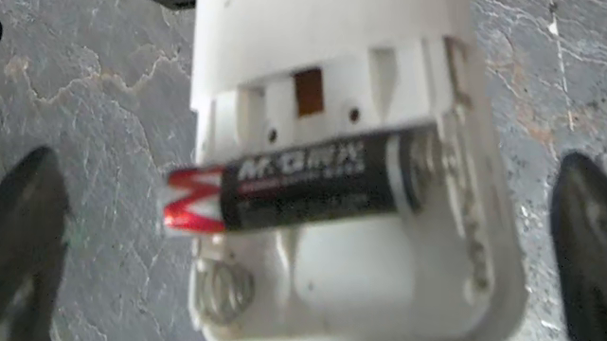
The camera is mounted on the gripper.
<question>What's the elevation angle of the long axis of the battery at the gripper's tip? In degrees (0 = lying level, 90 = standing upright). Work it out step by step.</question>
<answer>Ends: left x=162, y=211; right x=443, y=161
Axis, right to left (right, down, forward): [-0.91, 0.14, 0.40]
Up: [-0.62, 0.15, -0.77]
Result: 16°</answer>
